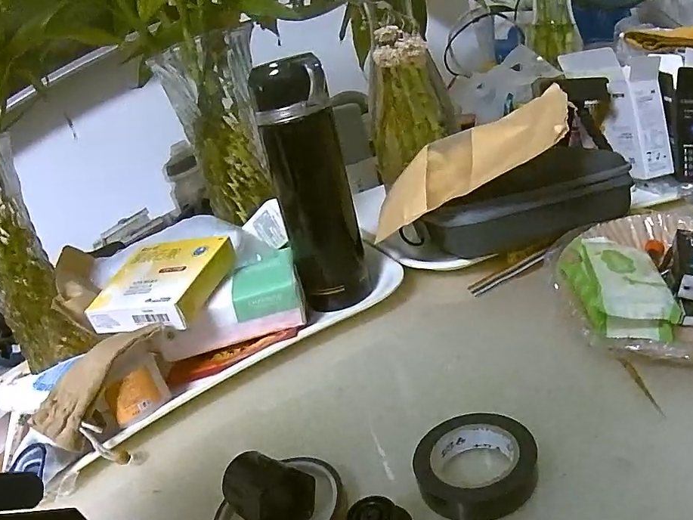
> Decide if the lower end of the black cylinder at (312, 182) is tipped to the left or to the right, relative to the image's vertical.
to the right
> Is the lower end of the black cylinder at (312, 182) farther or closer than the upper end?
farther
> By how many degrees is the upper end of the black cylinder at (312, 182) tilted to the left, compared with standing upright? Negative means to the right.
-2
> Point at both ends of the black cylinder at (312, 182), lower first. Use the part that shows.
(344, 308) and (284, 57)
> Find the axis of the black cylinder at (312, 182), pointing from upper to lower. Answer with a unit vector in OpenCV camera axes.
x=0.23, y=0.90, z=0.38
